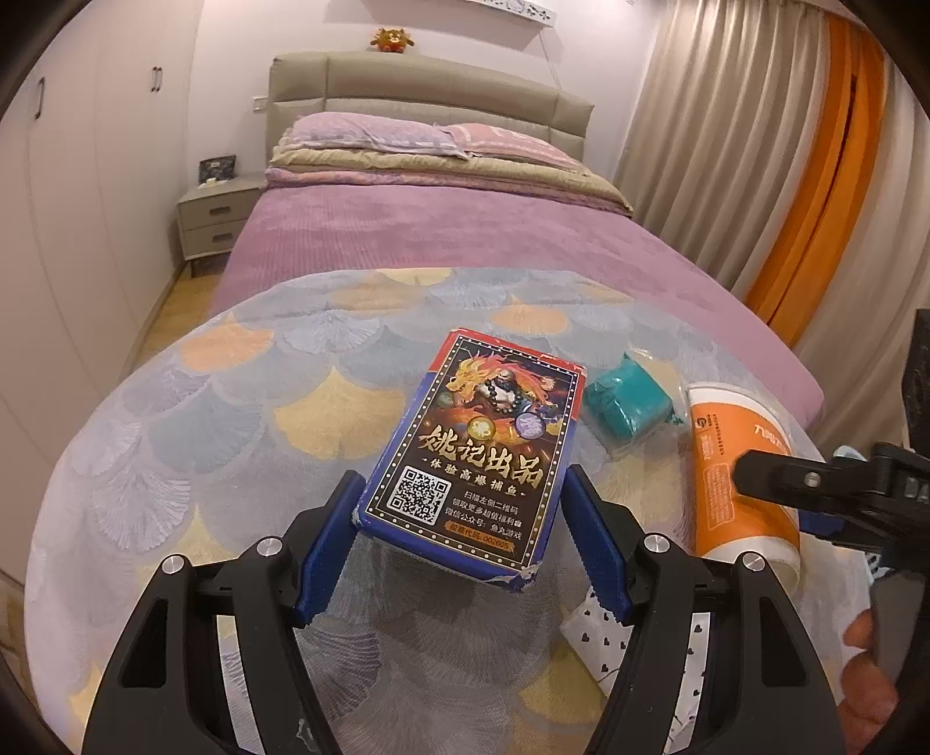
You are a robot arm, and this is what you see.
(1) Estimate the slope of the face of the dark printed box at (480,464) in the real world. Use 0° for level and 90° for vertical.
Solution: 10°
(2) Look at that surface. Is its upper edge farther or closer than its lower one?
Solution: farther
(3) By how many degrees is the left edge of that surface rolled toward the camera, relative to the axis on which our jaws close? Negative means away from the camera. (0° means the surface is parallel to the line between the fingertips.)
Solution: 2
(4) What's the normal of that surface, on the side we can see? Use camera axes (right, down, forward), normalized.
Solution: x=0.06, y=-0.62, z=-0.78
